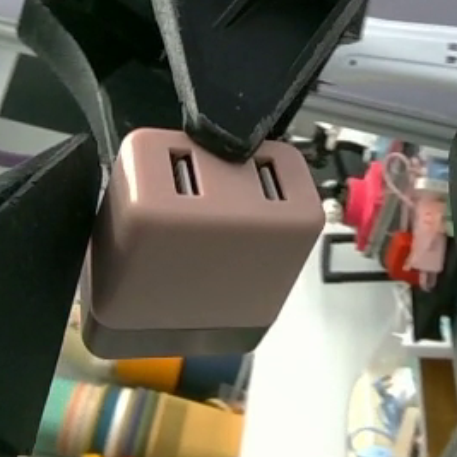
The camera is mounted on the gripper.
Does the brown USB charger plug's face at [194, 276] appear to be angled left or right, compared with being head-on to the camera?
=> Right.
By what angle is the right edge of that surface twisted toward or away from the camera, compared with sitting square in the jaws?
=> Away by 19 deg.
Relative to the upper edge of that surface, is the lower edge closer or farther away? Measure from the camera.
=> Farther away.
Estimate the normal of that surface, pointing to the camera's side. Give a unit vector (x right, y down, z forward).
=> [0.25, 0.71, -0.66]
